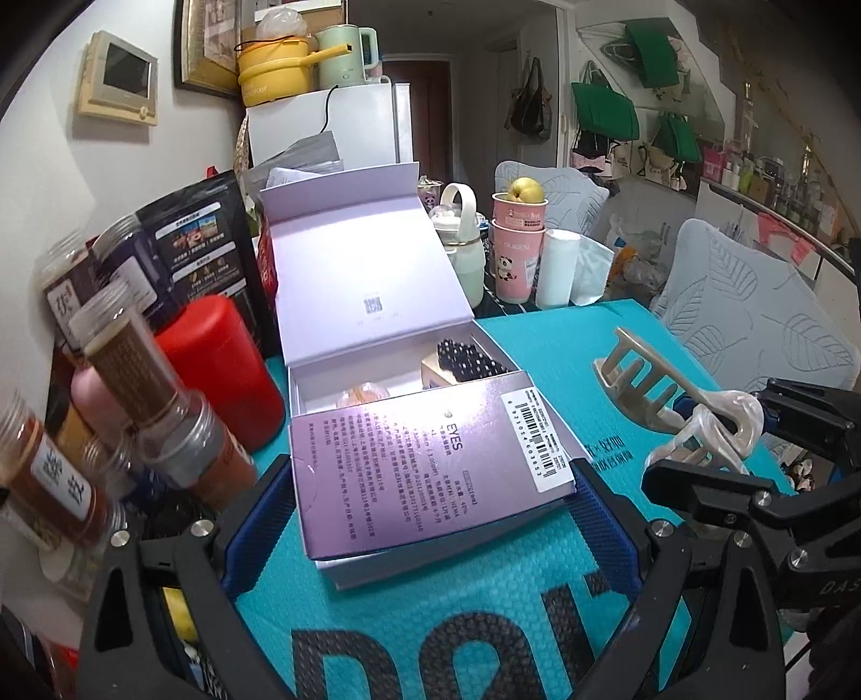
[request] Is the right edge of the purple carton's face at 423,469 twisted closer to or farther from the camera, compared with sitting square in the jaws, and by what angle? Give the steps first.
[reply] Normal (right, down, forward): [0.04, -0.54, -0.84]
Line between the fingertips: [1.00, 0.01, 0.02]
Result: Farther by 1°.
